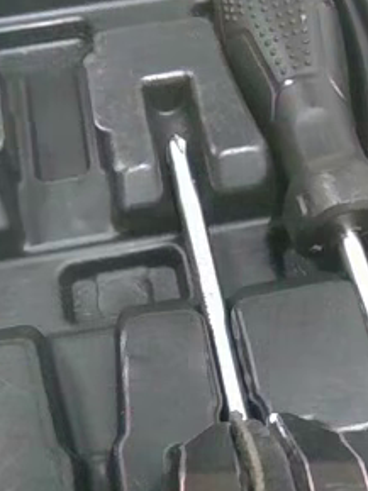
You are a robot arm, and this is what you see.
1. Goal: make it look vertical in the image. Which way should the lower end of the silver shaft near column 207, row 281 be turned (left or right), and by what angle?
turn it left by 13 degrees
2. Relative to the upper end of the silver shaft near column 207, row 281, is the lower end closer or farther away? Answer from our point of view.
closer
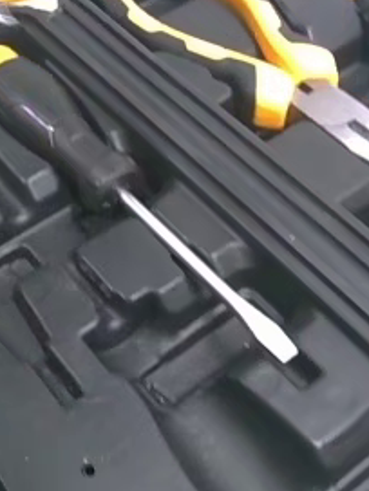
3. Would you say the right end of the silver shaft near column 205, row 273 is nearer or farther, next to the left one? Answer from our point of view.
nearer
